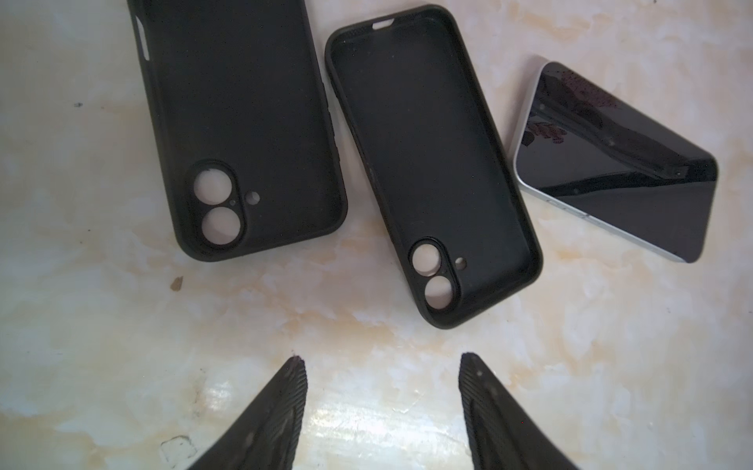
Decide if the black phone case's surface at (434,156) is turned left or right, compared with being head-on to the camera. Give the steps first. Normal (right, down, forward): [0.15, 0.01, -0.99]
Result: Right
